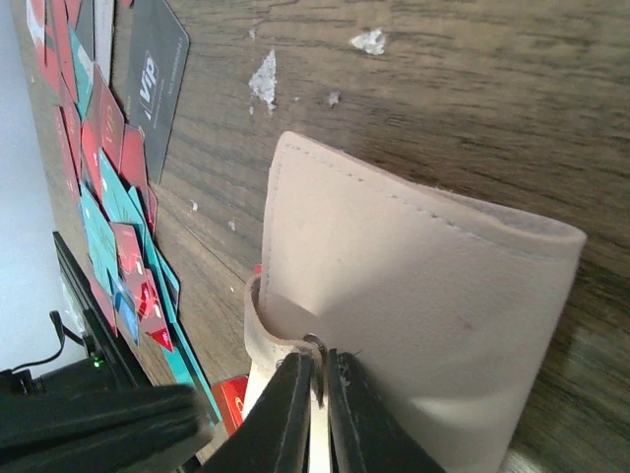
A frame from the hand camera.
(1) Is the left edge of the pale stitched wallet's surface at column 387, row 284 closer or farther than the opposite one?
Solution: Farther.
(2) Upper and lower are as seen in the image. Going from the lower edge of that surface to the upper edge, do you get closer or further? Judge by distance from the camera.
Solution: Closer.
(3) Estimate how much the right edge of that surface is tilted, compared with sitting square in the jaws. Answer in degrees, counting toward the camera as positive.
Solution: 45
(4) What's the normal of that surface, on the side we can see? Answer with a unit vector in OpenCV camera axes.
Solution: x=-0.71, y=0.19, z=-0.67
